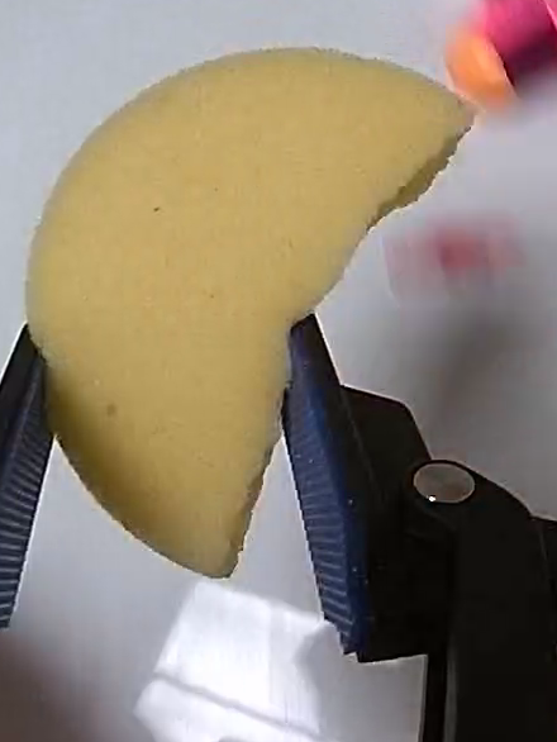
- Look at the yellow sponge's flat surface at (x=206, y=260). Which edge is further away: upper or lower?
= upper
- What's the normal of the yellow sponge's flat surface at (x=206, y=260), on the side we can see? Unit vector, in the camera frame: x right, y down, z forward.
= [0.09, -0.15, -0.98]
